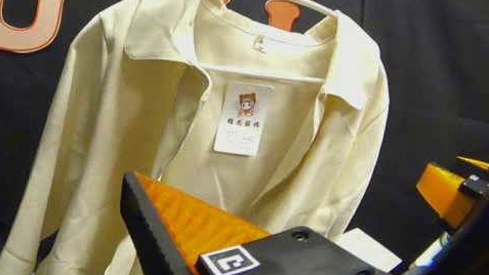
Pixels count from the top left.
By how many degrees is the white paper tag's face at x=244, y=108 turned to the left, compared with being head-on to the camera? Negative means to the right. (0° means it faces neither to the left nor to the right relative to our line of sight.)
-6
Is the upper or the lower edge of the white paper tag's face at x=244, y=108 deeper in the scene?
lower
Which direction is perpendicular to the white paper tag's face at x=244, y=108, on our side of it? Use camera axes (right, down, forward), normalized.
[0.09, 0.32, -0.94]
